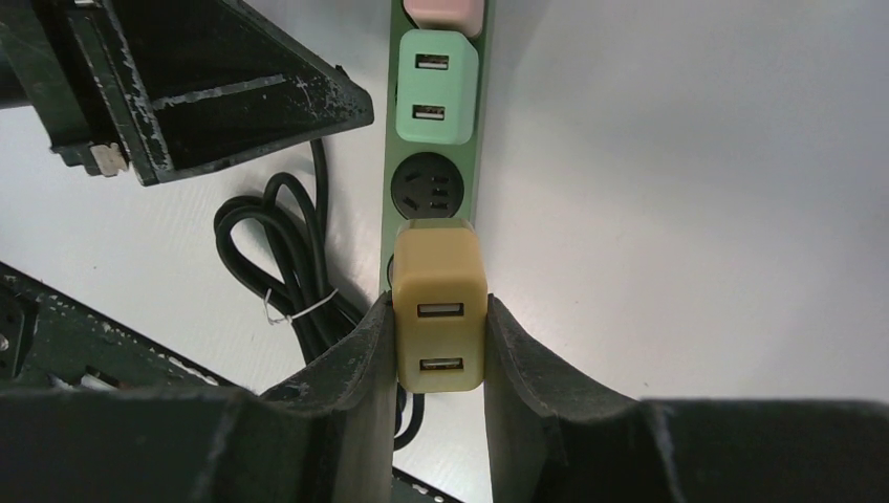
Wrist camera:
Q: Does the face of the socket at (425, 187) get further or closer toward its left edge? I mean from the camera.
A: Further.
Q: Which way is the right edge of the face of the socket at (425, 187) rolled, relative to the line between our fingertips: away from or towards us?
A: Towards.
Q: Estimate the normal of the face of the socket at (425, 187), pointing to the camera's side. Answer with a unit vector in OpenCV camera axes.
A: x=-0.17, y=0.24, z=-0.96
